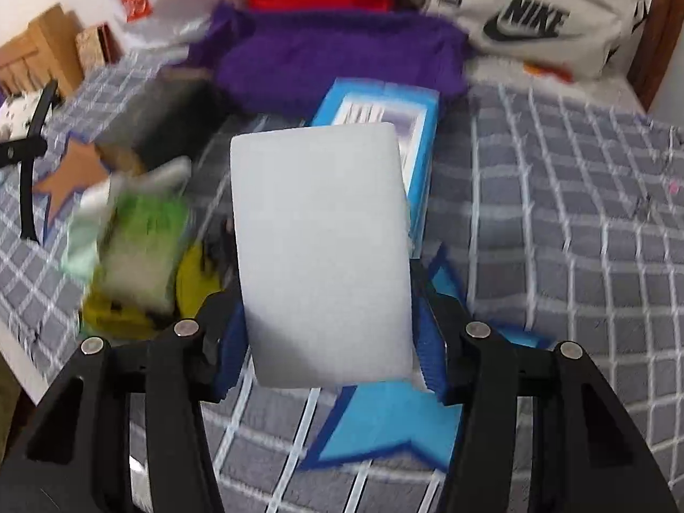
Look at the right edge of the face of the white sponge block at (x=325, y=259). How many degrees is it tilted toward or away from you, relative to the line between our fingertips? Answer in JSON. {"direction": "none", "degrees": 0}
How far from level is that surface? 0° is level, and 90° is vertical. 31 degrees
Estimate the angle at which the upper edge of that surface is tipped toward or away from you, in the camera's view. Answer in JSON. {"direction": "toward", "degrees": 5}
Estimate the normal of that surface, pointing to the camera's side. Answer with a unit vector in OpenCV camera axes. [0.03, 0.08, -1.00]
